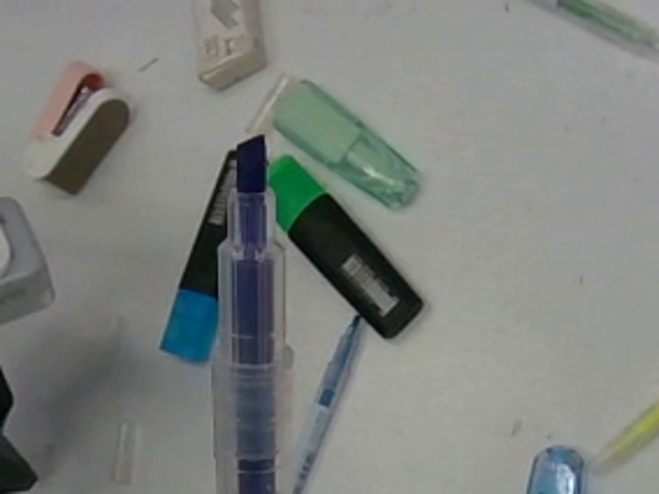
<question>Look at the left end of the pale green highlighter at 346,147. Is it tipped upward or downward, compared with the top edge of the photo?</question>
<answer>up</answer>
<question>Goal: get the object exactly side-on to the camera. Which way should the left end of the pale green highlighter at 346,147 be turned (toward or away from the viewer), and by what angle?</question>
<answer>turn it 32 degrees toward the viewer</answer>
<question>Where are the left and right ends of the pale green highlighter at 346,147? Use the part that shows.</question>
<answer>277,93 and 413,199</answer>
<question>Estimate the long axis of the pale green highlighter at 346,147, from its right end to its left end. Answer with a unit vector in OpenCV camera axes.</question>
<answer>x=-0.68, y=-0.54, z=0.49</answer>
